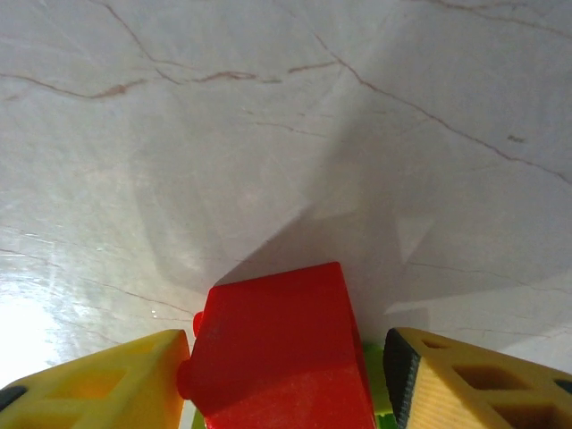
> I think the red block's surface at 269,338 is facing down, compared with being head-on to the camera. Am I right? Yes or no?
No.
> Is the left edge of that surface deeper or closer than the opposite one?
Deeper.
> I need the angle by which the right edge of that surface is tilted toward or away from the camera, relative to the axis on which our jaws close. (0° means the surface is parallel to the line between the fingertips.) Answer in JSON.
{"direction": "toward", "degrees": 14}
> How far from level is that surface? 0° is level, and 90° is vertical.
89°.
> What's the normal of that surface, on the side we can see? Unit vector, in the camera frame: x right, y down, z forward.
(-0.25, -0.83, -0.50)
